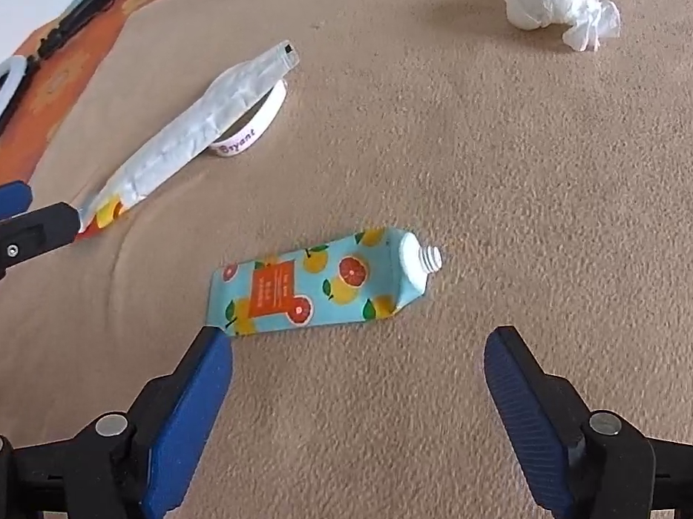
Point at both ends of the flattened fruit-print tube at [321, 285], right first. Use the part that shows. [441, 258] and [201, 310]
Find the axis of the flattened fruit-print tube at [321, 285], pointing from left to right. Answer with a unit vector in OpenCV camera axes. (0.92, -0.22, -0.32)
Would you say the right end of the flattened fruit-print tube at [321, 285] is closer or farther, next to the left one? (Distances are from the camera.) Closer
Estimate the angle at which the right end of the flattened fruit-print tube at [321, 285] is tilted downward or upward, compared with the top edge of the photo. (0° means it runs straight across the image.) Upward by 12°
